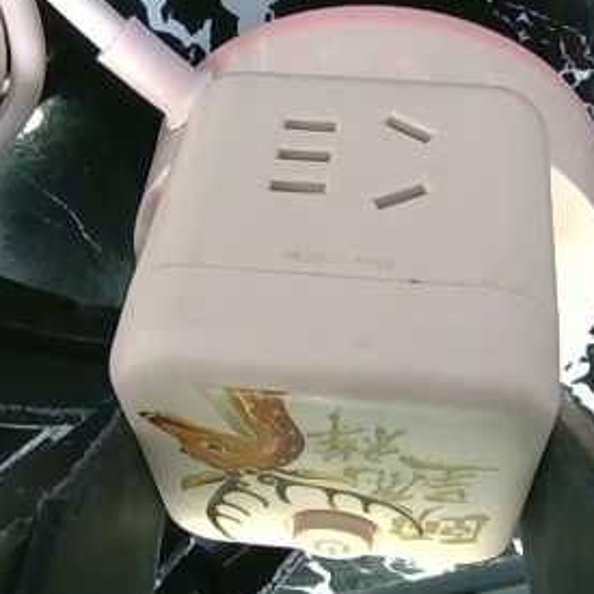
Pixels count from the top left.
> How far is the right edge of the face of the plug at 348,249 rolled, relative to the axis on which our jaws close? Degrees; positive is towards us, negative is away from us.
-1
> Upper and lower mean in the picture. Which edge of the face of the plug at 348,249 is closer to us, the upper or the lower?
Lower.
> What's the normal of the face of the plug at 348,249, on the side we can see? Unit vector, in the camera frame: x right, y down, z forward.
(-0.04, -0.54, -0.84)
